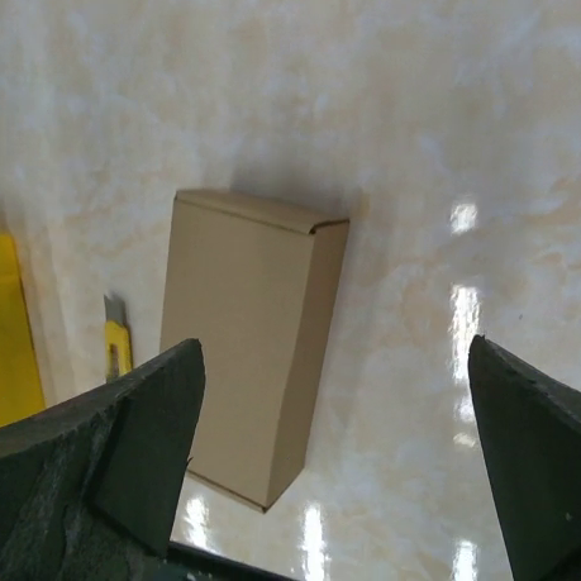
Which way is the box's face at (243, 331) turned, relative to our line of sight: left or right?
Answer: Left.
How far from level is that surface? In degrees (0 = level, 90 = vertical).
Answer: 2 degrees.
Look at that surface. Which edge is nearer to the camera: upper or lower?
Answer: The upper edge.
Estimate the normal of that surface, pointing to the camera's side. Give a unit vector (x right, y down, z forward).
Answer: (-0.47, 0.18, -0.86)
